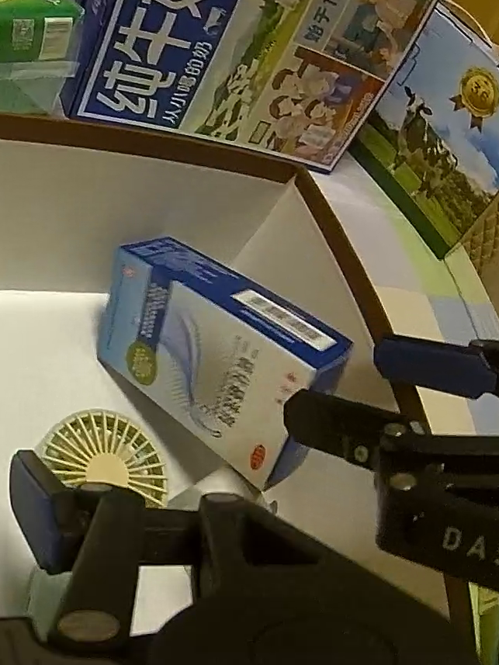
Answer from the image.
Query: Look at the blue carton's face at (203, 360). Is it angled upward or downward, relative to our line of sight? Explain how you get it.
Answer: Normal (right, down, forward): x=-0.60, y=0.25, z=-0.76
Result: Down
